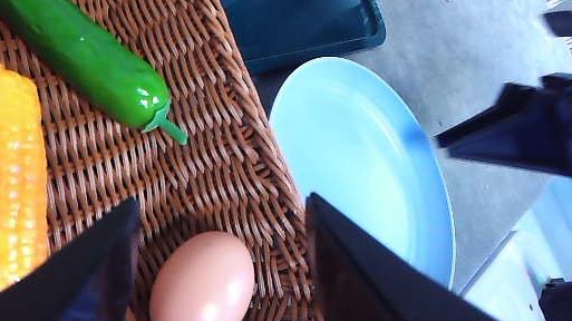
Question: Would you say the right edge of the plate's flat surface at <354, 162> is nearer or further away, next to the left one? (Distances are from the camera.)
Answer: further away

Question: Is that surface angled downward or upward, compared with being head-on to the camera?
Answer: up

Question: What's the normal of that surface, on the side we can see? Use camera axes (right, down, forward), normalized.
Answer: (0.68, -0.24, -0.70)

